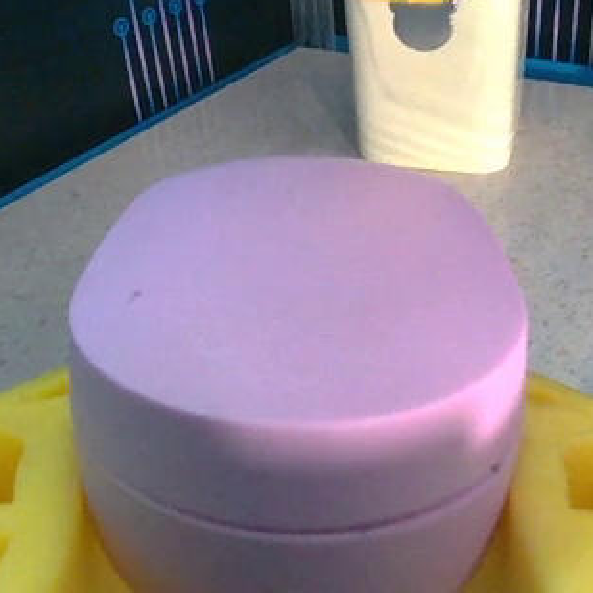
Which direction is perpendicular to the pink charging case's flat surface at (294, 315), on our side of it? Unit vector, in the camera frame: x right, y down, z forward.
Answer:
(0.01, -0.81, -0.59)
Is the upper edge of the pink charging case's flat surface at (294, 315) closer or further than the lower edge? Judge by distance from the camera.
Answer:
Further
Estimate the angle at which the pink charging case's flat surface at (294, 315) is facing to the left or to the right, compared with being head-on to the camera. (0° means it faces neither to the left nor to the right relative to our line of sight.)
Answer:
To the right by 1°
